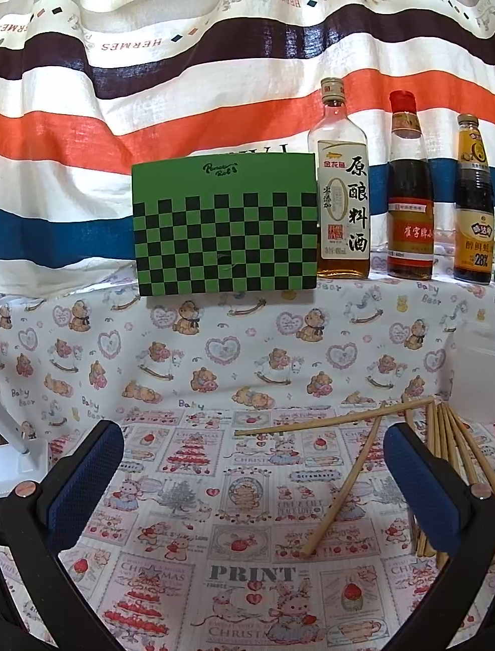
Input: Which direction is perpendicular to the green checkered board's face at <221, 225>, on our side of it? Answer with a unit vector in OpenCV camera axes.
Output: (0.01, 0.33, -0.94)
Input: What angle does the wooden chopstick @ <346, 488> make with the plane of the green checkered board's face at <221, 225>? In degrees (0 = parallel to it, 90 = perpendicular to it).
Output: 55°
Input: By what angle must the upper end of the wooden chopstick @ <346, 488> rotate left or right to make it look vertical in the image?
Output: Turn it left by 29°
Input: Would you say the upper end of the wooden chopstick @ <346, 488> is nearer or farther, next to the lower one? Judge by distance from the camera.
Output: Farther
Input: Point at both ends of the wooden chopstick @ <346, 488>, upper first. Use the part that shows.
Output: <382, 414> and <302, 558>
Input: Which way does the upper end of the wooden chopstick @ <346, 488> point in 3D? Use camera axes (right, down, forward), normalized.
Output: (0.57, -0.23, 0.79)
